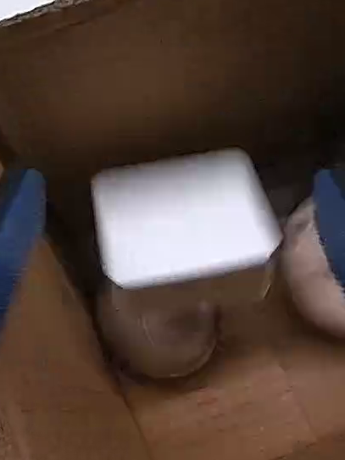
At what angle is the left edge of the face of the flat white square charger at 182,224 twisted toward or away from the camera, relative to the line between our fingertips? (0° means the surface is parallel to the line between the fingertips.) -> 3° away.
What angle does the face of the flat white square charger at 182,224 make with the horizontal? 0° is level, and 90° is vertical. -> 10°.
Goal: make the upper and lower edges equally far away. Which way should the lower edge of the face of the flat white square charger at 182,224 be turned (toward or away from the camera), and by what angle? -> Turn it 30° away from the camera.
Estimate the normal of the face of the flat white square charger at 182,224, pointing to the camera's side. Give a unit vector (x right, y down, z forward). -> [-0.05, -0.48, -0.87]
